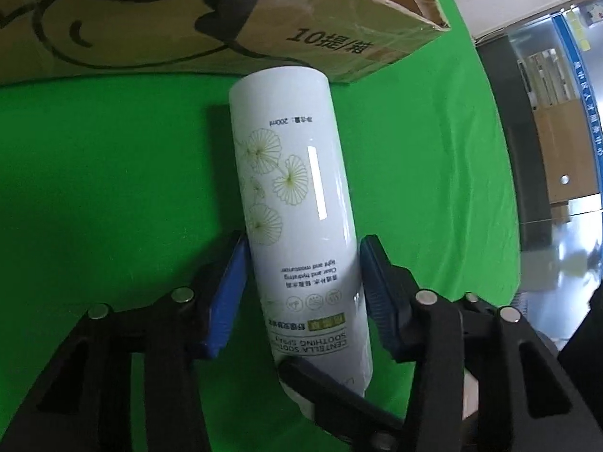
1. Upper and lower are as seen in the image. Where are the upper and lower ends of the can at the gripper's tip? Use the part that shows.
270,68 and 342,399
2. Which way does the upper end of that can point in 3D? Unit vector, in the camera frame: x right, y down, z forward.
(-0.21, -0.98, -0.07)
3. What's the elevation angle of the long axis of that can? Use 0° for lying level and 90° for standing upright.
3°.
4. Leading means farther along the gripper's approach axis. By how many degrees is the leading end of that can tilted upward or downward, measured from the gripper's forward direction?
Up by 66°.
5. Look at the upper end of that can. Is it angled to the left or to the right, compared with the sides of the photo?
Left.
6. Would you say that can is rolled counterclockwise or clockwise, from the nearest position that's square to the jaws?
CCW.
